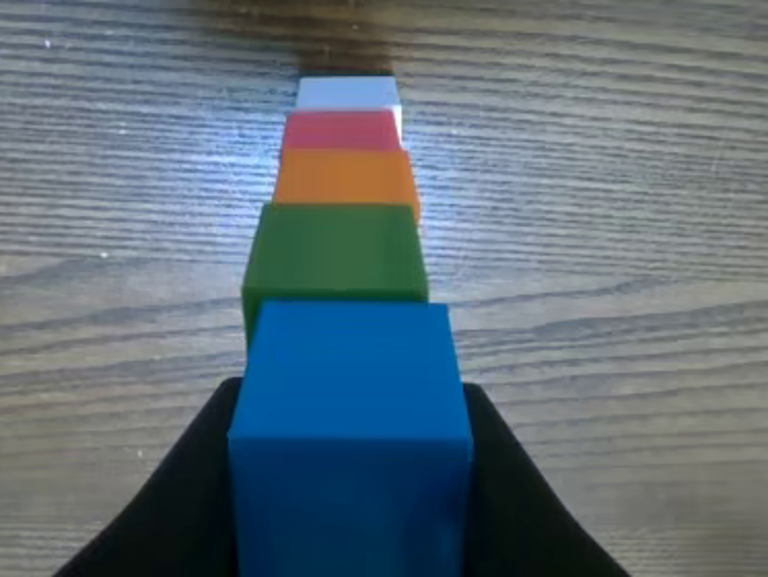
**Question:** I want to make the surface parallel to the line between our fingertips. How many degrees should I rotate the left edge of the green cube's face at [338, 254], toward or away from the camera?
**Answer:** Turn it 2° toward the camera.

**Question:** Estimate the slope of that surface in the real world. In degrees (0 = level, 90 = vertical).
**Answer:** 83°.

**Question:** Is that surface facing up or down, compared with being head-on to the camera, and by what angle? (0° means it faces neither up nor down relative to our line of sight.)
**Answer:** 53° up.

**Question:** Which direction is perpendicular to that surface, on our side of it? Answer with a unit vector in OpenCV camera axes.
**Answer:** (0.02, -0.77, -0.64)

